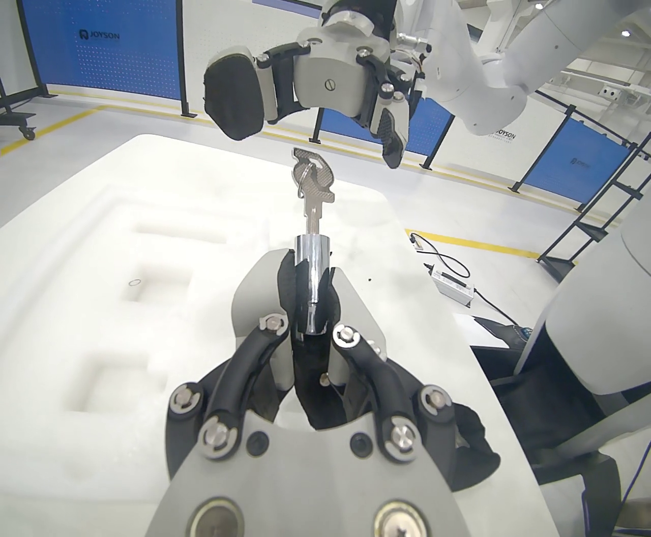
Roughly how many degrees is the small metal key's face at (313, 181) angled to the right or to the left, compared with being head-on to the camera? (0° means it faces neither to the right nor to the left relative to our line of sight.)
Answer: 19 degrees right
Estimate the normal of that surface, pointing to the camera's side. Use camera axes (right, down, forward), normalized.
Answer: x=0.35, y=-0.02, z=-0.94
